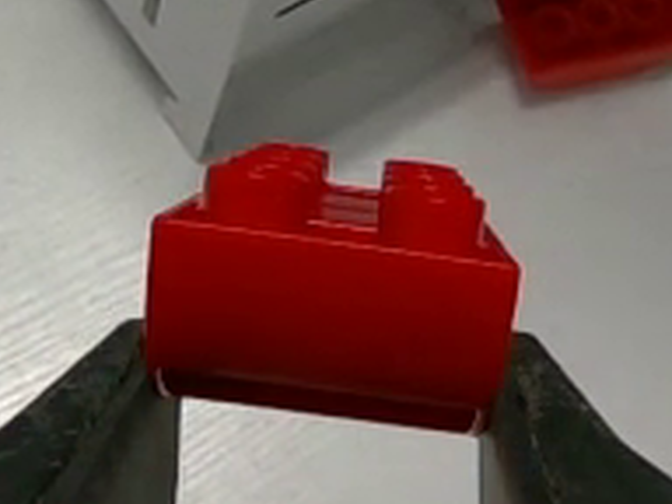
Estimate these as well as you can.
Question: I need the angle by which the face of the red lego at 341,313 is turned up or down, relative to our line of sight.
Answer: down by 15 degrees

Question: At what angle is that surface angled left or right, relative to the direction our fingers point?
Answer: left by 1 degree

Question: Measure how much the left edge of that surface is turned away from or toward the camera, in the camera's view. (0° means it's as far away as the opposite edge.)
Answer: away from the camera by 3 degrees

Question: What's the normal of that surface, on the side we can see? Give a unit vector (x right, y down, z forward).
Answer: [-0.05, 0.21, -0.98]

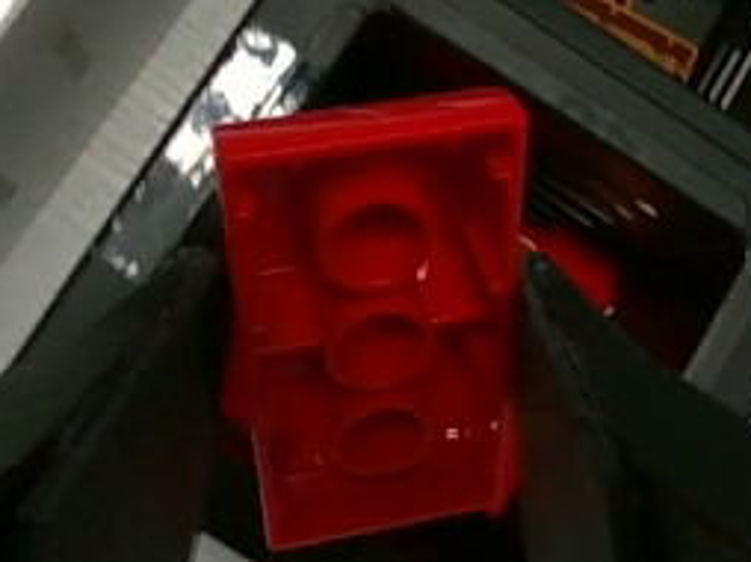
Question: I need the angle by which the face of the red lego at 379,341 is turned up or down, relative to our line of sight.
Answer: down by 33 degrees

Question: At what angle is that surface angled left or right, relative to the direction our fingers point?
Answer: right by 8 degrees

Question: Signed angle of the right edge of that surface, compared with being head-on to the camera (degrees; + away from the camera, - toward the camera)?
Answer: 7

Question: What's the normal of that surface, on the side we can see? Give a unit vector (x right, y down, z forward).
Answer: [0.10, 0.50, -0.86]

